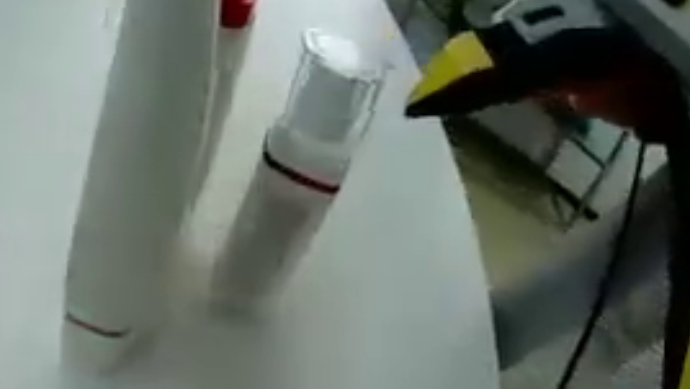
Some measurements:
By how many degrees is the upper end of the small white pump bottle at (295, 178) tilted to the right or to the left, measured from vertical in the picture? to the right by 25°
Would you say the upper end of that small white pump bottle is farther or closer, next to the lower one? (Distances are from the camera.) closer
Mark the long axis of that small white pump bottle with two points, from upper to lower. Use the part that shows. (351, 40) and (226, 310)
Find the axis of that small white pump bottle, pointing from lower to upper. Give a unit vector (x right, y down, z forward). x=0.46, y=-0.76, z=-0.46
